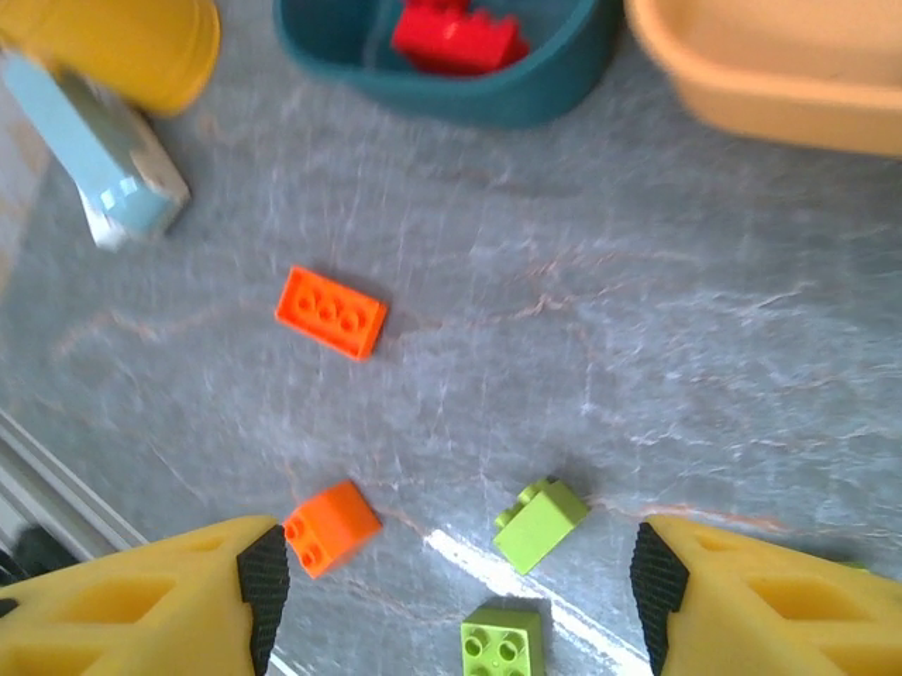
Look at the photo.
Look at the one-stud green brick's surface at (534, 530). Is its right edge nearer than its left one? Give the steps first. Normal (right, down, forward): x=-0.42, y=-0.11, z=-0.90
Result: Yes.
